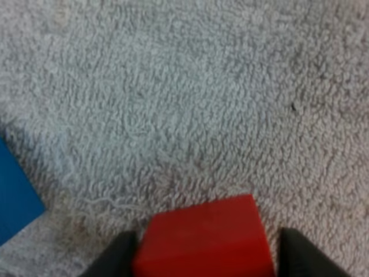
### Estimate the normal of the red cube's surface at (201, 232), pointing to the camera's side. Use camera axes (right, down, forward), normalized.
[-0.20, -0.98, -0.08]

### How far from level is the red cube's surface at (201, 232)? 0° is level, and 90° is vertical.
87°

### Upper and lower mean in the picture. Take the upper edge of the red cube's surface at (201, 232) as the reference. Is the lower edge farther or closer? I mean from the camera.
closer

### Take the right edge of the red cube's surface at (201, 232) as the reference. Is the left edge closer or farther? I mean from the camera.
farther

